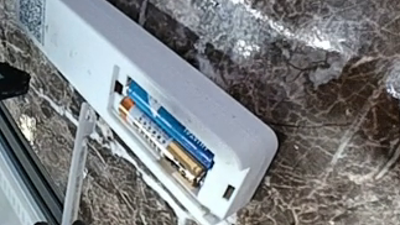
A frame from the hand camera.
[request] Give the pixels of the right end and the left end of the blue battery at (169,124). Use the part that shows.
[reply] (214,164) and (125,83)
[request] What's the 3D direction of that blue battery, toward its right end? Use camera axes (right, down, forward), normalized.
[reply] [0.69, 0.58, -0.44]
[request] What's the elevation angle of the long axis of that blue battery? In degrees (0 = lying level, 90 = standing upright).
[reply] 0 deg
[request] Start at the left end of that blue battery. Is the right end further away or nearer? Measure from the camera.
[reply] nearer
